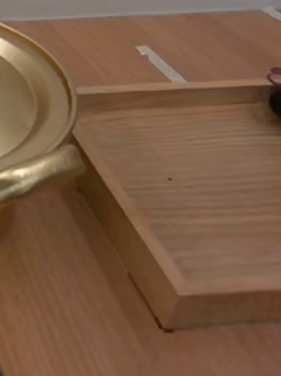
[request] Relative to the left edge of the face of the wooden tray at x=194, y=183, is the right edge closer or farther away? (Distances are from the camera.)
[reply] Farther away
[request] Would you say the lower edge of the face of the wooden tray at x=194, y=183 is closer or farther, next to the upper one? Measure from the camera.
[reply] Closer
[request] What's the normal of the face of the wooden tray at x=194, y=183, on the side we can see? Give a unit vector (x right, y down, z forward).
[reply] [0.28, -0.73, -0.63]
